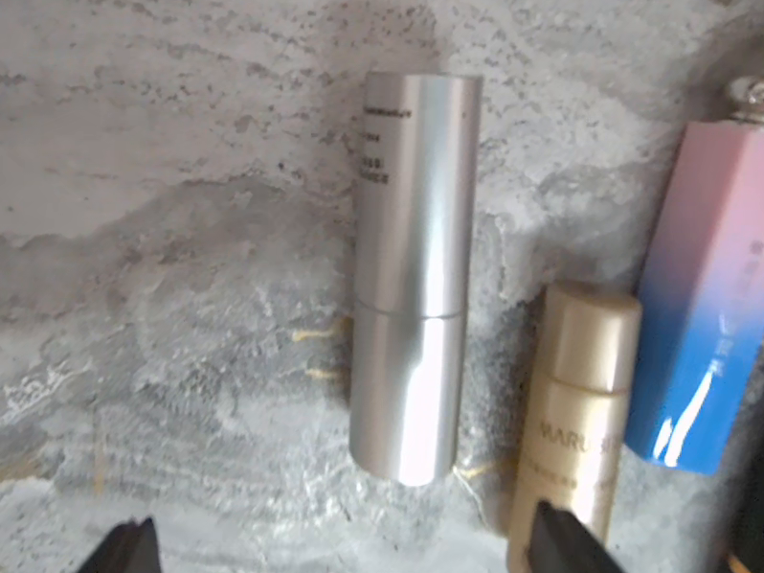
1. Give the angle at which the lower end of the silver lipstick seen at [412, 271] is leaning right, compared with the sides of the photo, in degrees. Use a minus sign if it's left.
-4
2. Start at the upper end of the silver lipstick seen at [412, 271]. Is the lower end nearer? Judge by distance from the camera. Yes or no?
No.
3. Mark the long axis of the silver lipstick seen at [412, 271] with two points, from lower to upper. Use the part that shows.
[397, 485] and [425, 73]
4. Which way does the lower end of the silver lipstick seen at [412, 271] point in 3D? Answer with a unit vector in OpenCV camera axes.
(-0.07, 0.96, 0.27)
